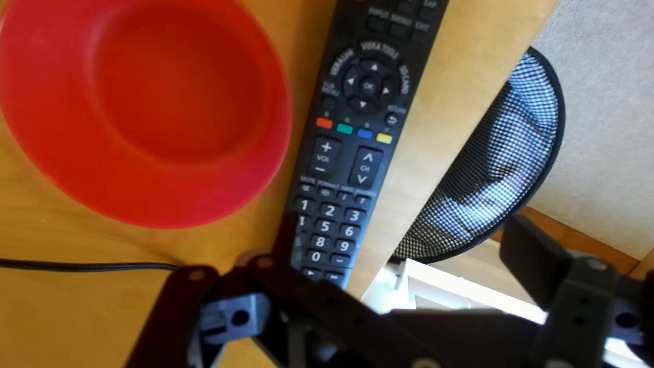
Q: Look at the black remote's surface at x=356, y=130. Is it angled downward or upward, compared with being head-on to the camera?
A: Downward.
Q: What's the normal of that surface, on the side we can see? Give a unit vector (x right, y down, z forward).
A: (0.04, 0.39, -0.92)
